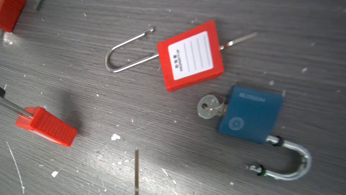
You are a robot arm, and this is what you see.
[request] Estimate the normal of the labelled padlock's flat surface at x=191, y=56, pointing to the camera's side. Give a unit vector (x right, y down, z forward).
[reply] x=-0.08, y=-0.08, z=-0.99
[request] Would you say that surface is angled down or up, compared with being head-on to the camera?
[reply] Up.
